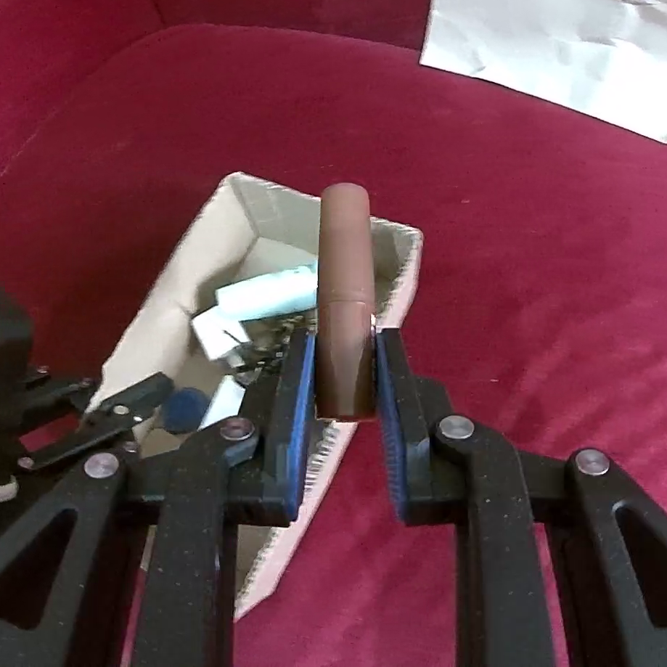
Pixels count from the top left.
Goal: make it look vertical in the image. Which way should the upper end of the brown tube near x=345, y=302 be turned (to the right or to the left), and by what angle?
Turn it to the left by 1°
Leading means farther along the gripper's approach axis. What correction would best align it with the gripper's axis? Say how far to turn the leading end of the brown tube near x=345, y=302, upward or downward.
Turn it downward by 43°
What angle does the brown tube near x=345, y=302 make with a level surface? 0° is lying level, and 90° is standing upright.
0°
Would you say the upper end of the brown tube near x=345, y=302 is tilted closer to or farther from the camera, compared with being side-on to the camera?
Farther from the camera
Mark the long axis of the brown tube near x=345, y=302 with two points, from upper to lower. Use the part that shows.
x=347, y=183 and x=343, y=422
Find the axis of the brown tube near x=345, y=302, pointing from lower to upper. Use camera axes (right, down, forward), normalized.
x=0.03, y=-0.95, z=0.31
